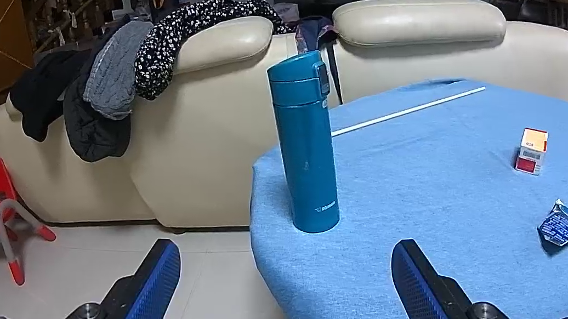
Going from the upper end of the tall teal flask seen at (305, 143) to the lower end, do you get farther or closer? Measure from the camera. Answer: farther
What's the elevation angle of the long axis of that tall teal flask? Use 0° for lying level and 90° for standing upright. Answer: 89°
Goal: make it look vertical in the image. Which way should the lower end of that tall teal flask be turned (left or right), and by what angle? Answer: turn it left by 8°
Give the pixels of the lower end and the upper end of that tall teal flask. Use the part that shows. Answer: (318, 233) and (292, 53)
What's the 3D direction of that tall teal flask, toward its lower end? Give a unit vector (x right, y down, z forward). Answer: [0.16, 0.87, 0.47]
